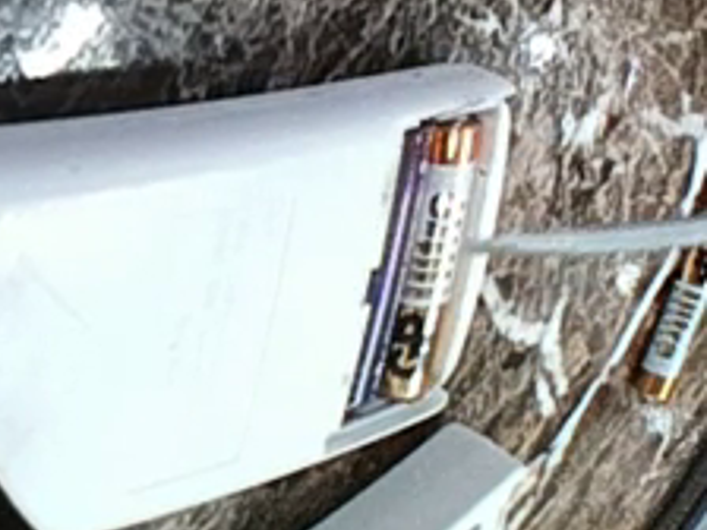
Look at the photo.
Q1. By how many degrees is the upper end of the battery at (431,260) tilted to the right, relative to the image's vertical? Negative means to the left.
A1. 11

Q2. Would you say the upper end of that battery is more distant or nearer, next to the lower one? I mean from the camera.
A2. nearer

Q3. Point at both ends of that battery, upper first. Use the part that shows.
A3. (454,119) and (399,400)

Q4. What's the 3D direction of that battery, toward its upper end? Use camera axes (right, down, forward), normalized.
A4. x=0.13, y=-0.92, z=-0.37

